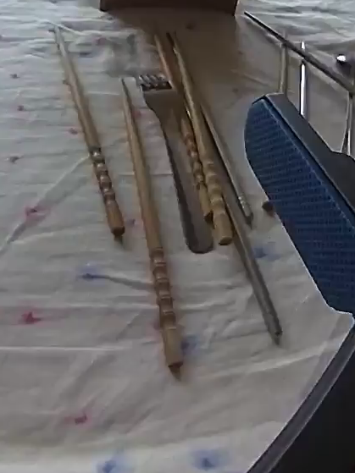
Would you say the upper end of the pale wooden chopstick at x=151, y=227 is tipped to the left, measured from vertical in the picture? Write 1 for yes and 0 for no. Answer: 1
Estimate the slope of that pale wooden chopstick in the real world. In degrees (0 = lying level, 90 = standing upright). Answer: 1 degree.
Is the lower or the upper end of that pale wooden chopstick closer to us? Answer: The lower end.
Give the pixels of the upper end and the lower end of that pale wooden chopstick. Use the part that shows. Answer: x=121, y=79 and x=176, y=372
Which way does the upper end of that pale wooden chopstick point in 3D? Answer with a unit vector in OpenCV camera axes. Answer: (-0.19, -0.78, 0.60)
